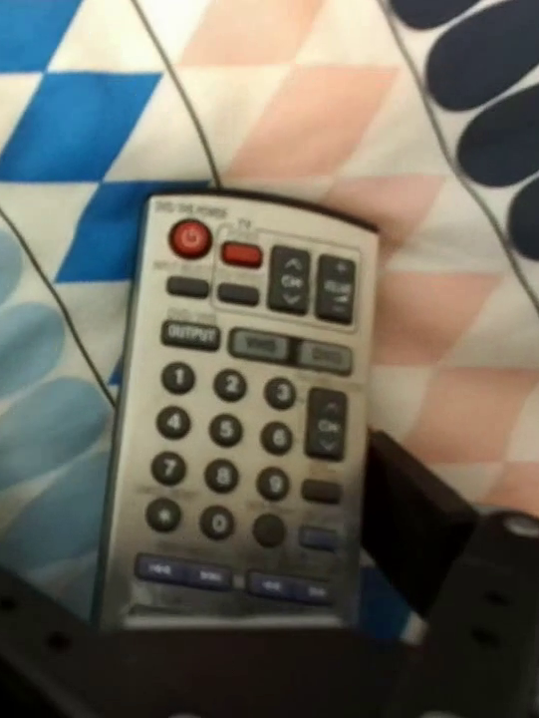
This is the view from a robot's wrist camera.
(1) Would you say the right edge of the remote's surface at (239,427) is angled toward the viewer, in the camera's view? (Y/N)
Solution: N
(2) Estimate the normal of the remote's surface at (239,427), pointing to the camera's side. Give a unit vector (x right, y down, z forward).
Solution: x=0.41, y=-0.13, z=-0.90
